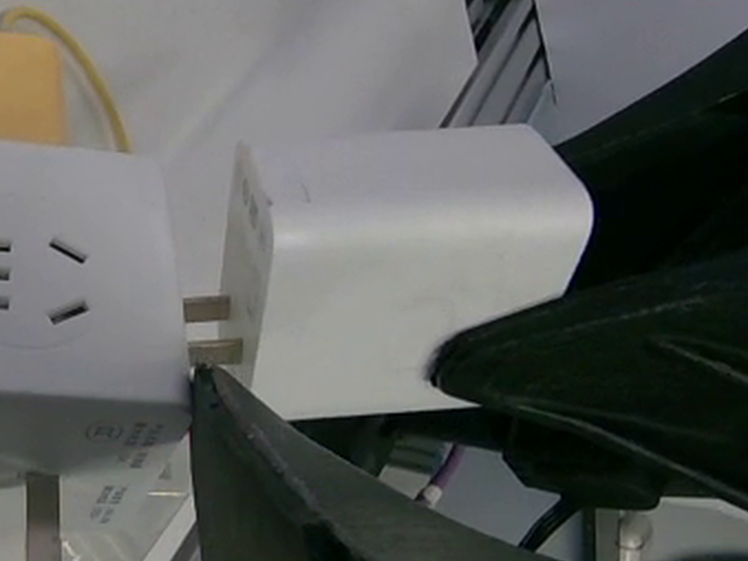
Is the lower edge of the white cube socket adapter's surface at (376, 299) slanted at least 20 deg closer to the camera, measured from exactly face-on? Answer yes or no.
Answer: no
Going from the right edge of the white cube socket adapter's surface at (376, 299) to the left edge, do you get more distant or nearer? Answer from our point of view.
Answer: nearer
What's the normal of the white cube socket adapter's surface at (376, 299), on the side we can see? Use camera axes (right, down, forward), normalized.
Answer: x=0.32, y=0.65, z=-0.69
